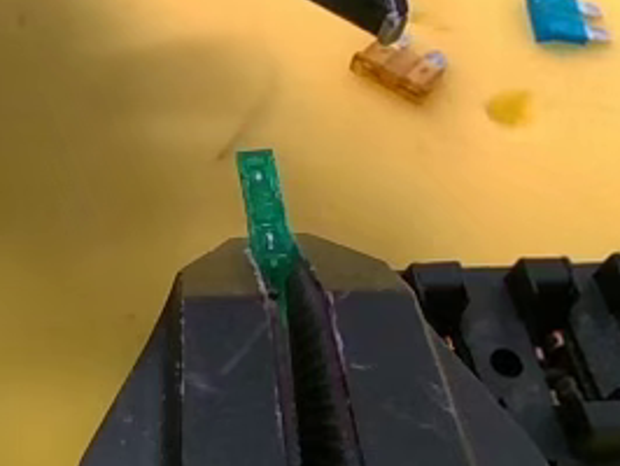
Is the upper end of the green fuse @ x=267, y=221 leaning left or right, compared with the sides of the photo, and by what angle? Left by 11 deg.
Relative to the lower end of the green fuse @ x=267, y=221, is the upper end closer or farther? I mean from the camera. Farther.
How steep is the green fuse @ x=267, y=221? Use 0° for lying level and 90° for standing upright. 8 deg.
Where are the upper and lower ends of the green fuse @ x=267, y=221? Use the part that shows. x=253, y=149 and x=281, y=294
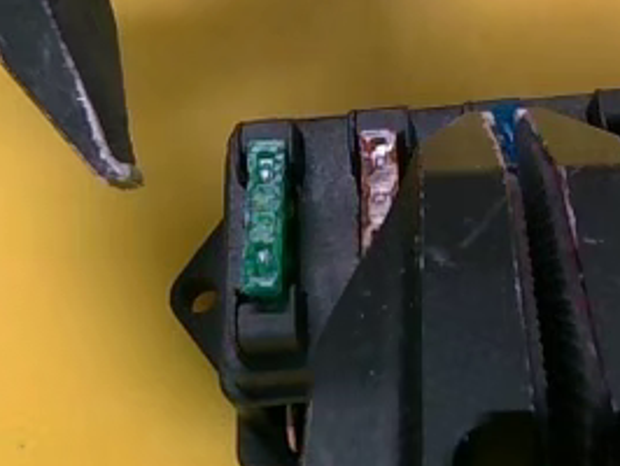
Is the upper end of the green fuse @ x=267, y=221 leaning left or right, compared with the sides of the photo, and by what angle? 0 deg.
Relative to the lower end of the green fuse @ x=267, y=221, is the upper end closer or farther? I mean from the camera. Farther.
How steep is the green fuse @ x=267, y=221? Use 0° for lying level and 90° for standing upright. 2 deg.
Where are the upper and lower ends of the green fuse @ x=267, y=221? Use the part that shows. x=266, y=140 and x=267, y=304
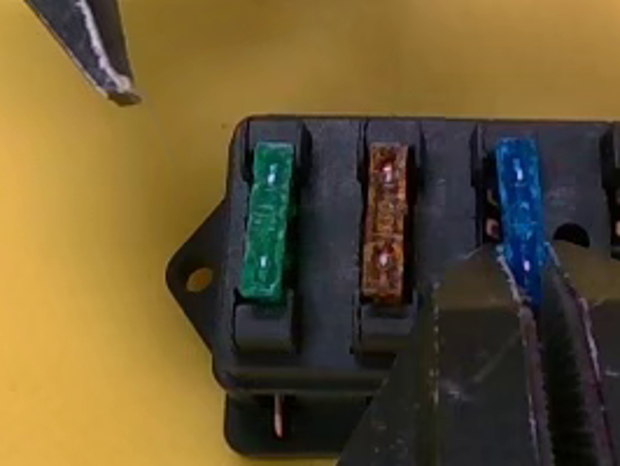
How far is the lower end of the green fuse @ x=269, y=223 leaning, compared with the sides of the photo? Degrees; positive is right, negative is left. -5
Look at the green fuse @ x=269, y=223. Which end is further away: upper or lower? Upper.
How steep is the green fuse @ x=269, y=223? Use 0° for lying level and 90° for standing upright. 1 deg.
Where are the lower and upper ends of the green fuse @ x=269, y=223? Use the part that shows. x=261, y=302 and x=276, y=144
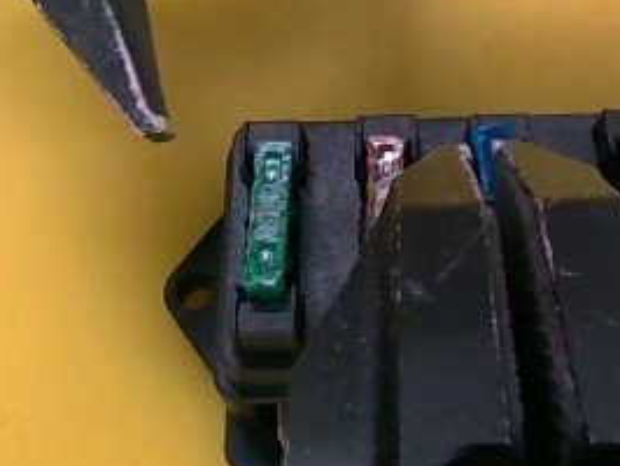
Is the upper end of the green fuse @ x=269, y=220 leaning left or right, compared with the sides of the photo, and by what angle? Right by 6 deg.
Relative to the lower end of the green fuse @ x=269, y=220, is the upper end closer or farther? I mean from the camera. Farther.
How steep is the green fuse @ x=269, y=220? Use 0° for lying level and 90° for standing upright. 9 deg.
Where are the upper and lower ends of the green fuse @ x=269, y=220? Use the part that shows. x=277, y=142 and x=261, y=300
